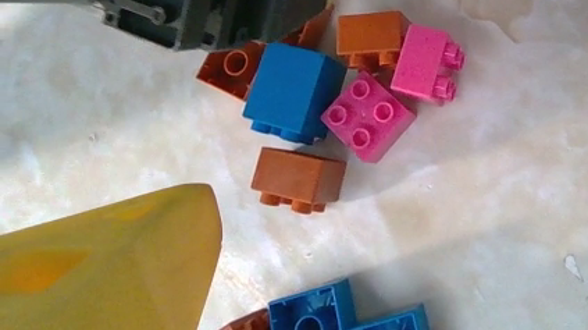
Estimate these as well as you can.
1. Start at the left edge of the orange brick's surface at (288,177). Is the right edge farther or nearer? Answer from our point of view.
Nearer
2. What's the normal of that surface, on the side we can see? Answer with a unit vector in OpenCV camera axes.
x=-0.41, y=-0.07, z=-0.91
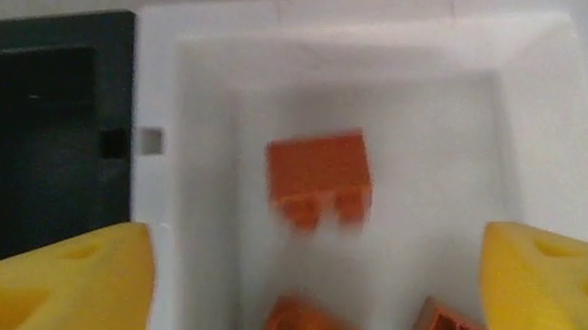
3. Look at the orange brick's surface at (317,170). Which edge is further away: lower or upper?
Upper
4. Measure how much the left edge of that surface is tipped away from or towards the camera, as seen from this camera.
2° away
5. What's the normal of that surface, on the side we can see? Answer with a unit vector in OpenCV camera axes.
x=-0.08, y=-0.15, z=-0.99
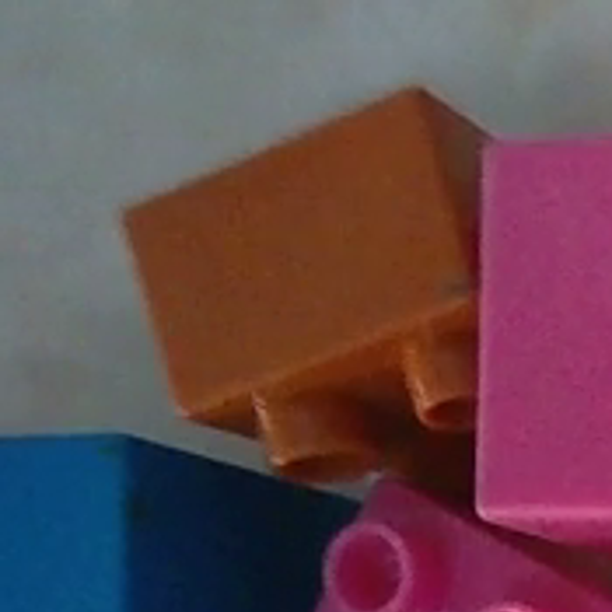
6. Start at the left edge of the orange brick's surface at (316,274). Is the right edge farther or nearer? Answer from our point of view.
Nearer
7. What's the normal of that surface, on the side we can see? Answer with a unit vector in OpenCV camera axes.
x=-0.65, y=-0.25, z=-0.72
